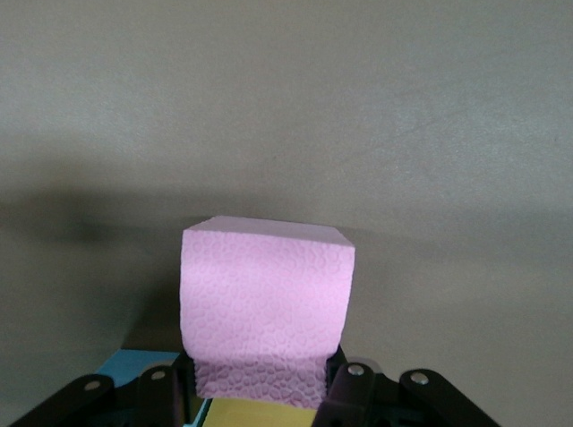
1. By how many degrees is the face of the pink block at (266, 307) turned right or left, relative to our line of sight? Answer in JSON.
{"direction": "left", "degrees": 5}
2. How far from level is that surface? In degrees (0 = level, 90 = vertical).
2°.
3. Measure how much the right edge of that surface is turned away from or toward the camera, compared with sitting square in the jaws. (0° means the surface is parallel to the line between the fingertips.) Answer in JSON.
{"direction": "toward", "degrees": 2}
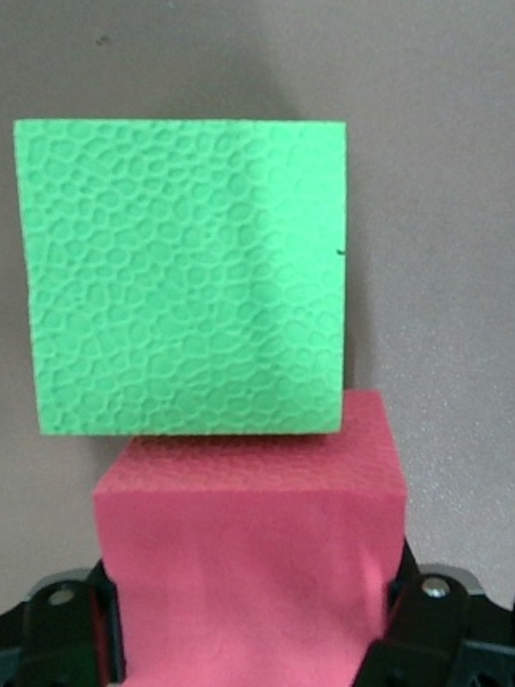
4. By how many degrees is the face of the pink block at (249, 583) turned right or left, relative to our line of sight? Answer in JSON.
{"direction": "left", "degrees": 4}
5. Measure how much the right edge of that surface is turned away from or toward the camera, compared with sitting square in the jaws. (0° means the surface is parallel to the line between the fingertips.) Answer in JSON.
{"direction": "away", "degrees": 1}
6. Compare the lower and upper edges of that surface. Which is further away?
The lower edge.
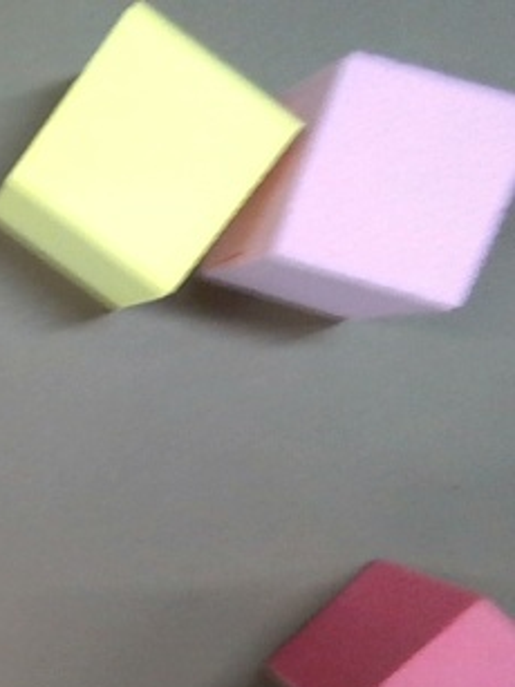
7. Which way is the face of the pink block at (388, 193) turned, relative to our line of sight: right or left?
Right.
